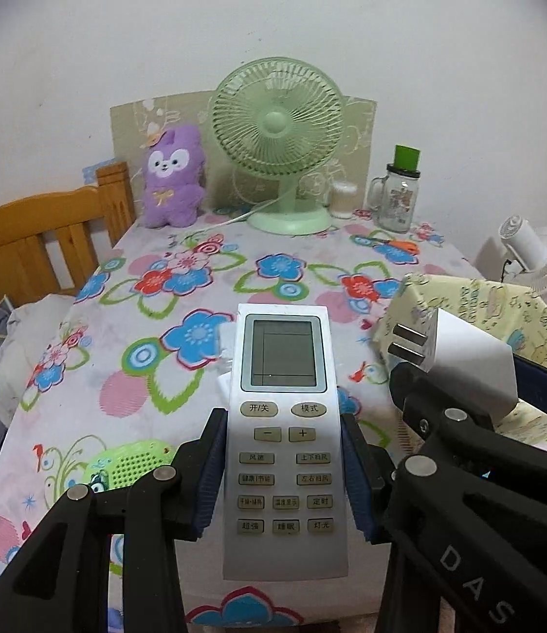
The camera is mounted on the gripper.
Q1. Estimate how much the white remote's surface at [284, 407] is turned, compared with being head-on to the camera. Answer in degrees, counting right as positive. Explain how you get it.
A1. Normal (right, down, forward): x=0.03, y=-0.63, z=-0.77
Result: 4

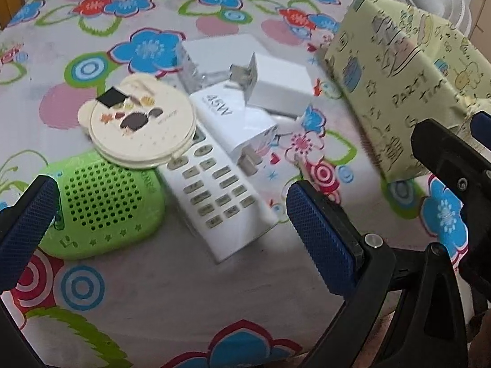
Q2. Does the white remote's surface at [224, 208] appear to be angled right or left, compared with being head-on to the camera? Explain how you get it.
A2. Normal (right, down, forward): x=0.23, y=-0.46, z=-0.86
Result: Right.

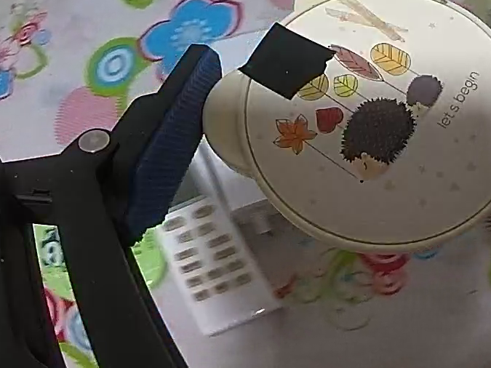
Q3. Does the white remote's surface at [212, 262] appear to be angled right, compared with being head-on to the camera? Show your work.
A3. Normal (right, down, forward): x=-0.24, y=-0.35, z=-0.91
Result: No.

